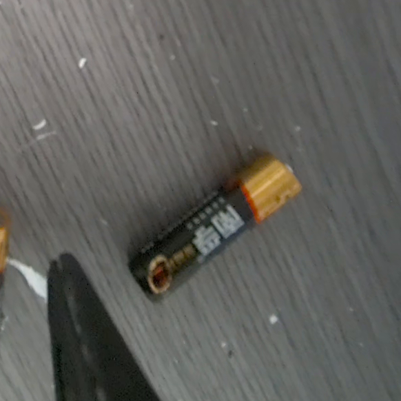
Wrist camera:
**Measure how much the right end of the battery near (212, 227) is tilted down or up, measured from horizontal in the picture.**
40° up

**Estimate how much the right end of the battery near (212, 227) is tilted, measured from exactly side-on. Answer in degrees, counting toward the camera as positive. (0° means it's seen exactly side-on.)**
-1

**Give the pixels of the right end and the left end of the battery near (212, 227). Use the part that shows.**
(287, 165) and (139, 287)

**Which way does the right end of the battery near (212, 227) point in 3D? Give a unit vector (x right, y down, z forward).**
[0.77, -0.64, 0.03]

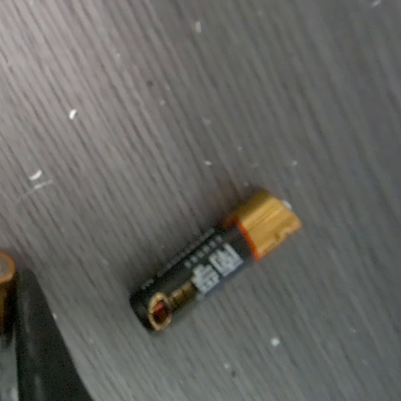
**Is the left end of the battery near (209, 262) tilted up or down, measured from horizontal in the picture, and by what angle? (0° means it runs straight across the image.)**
37° down

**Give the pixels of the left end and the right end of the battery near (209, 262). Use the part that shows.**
(137, 317) and (286, 203)

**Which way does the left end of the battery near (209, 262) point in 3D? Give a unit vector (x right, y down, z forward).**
[-0.76, 0.65, -0.03]

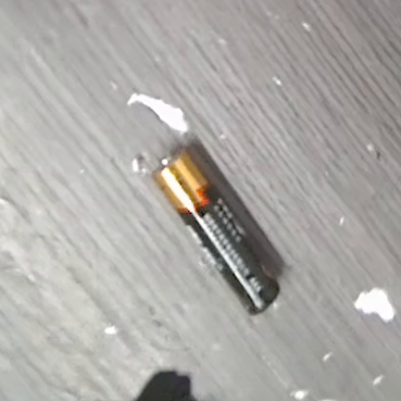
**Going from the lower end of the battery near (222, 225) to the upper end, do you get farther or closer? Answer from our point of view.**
closer

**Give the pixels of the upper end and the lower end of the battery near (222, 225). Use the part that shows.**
(173, 151) and (271, 302)

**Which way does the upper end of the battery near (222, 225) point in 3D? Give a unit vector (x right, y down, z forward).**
[-0.58, -0.81, -0.12]

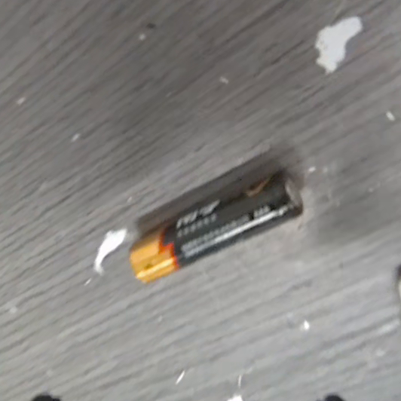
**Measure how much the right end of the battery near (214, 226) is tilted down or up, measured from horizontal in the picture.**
25° up

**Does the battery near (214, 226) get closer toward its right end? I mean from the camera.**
yes

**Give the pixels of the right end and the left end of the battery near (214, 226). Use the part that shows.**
(295, 188) and (131, 265)

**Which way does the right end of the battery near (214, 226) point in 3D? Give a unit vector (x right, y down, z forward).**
[0.82, -0.39, -0.41]

